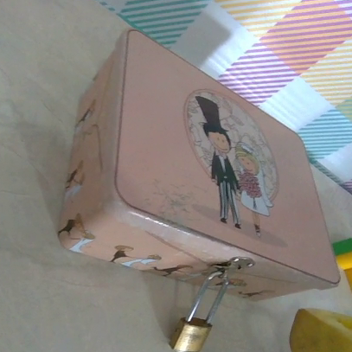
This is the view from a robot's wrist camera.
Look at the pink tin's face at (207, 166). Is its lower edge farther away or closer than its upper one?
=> closer
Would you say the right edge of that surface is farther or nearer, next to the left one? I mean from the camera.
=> farther
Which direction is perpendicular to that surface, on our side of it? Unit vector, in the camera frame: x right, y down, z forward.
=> x=0.65, y=-0.44, z=-0.62
